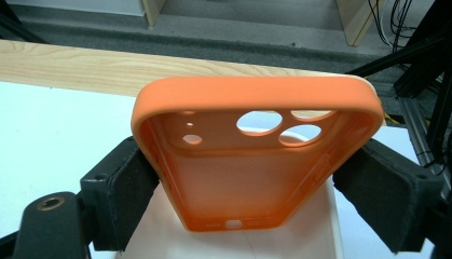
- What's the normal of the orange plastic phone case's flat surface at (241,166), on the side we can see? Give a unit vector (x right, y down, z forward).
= (0.03, 0.79, -0.61)
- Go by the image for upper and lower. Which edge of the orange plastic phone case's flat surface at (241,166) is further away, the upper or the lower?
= the lower edge
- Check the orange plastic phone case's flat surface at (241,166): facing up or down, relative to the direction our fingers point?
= down
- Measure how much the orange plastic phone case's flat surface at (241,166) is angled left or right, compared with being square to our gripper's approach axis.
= right by 2 deg
